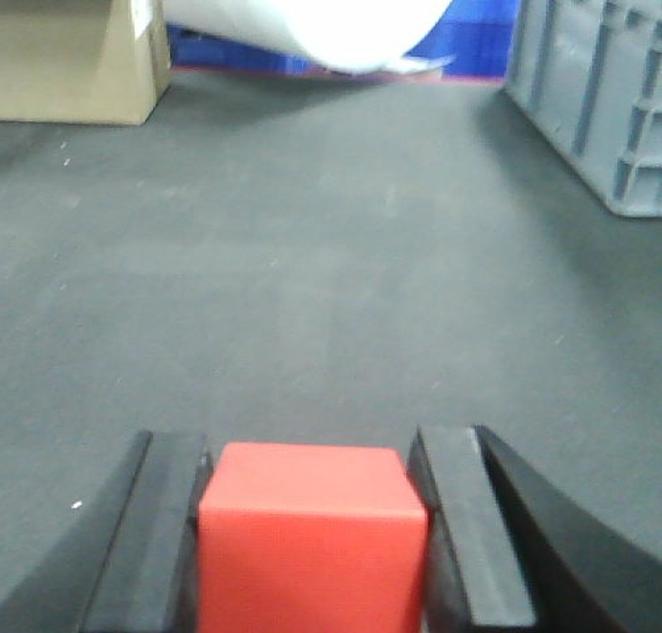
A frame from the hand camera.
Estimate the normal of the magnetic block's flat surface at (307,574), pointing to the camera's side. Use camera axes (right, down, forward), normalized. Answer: (0.03, 0.23, -0.97)
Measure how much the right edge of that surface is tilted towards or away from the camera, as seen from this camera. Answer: 0 deg
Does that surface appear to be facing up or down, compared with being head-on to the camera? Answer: Down
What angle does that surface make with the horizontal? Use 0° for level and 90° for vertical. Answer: 68 deg
